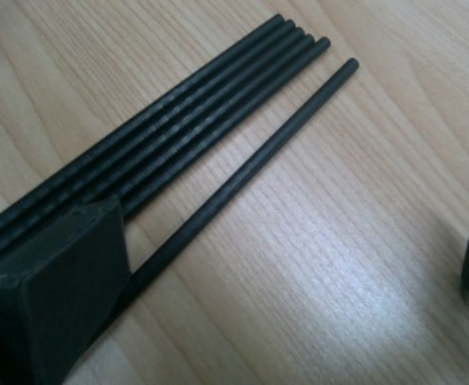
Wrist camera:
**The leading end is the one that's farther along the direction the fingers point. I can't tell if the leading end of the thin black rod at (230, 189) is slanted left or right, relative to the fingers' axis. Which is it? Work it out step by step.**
Ends: upper (356, 60); lower (96, 326)
Axis, lower to upper (right, down, forward): (0.68, -0.70, 0.20)
Fingers: (0.07, -0.31, 0.95)
Result: right

